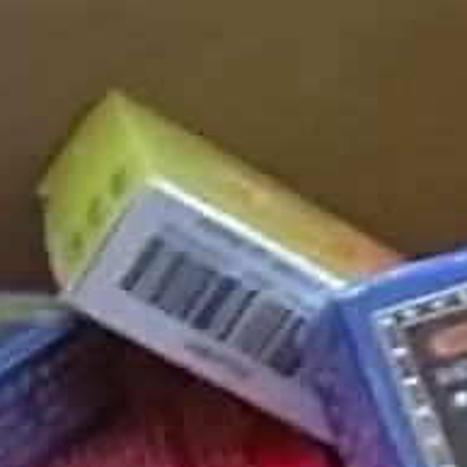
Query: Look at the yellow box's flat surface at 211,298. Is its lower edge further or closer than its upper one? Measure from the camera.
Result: further
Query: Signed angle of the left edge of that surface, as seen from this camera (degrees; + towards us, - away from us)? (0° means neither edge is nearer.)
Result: 6
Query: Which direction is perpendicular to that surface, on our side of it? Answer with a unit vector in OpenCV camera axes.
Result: (0.10, 0.28, -0.95)
